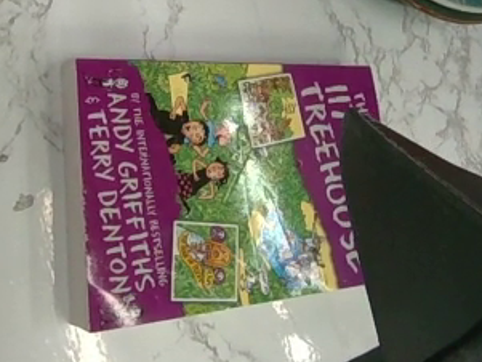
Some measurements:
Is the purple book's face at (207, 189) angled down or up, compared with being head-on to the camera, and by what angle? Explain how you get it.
Normal (right, down, forward): [0.54, -0.06, -0.84]
Result: 3 deg up

